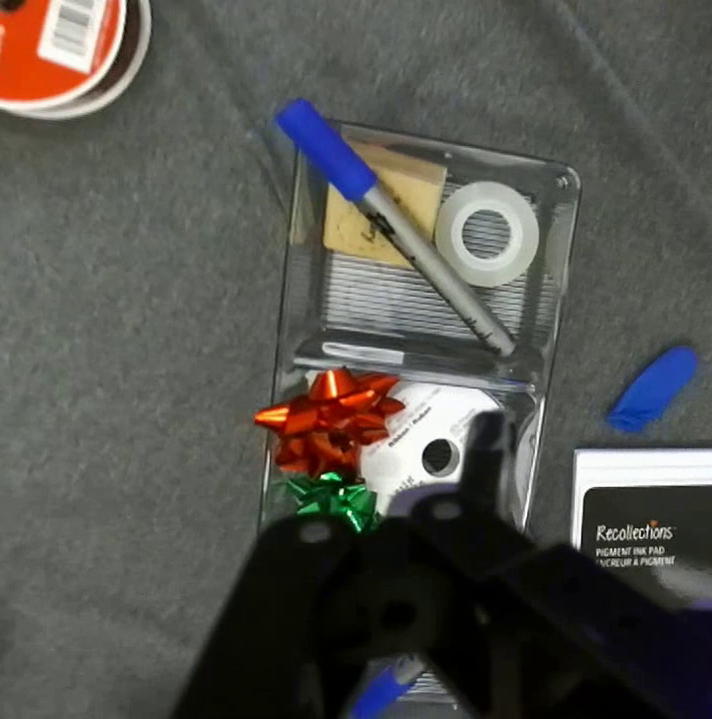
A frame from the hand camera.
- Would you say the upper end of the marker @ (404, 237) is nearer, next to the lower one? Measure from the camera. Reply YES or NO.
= YES
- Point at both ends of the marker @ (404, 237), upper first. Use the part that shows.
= (286, 105) and (510, 353)
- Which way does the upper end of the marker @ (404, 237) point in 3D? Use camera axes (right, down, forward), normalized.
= x=-0.65, y=-0.60, z=-0.47
